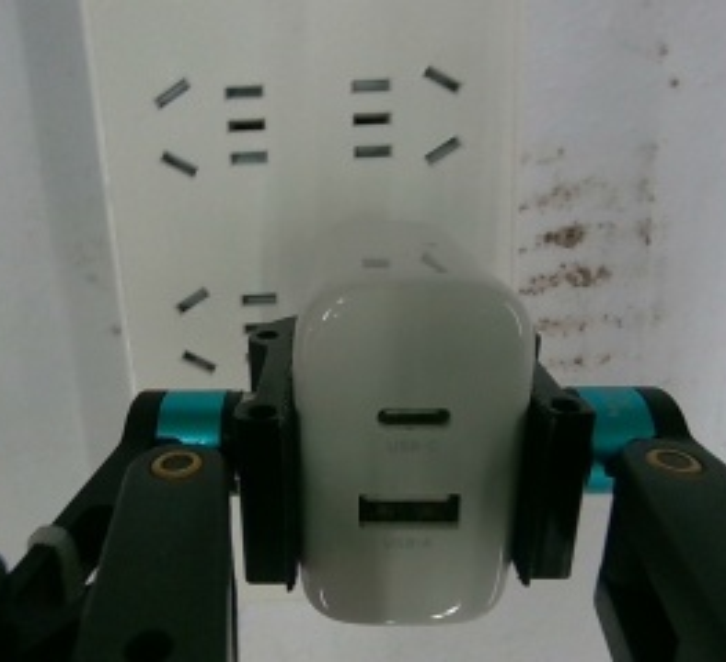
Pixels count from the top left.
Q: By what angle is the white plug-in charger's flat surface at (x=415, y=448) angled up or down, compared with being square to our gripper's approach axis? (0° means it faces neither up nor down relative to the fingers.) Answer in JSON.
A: {"direction": "up", "degrees": 3}
